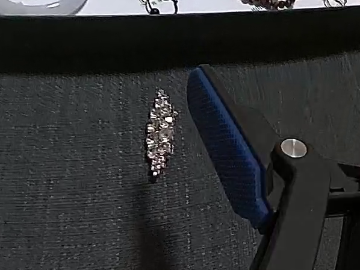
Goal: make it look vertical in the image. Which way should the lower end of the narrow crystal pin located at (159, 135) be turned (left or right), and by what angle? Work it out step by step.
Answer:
Ends: lower (155, 181); upper (163, 88)
Result: Turn it right by 5 degrees.
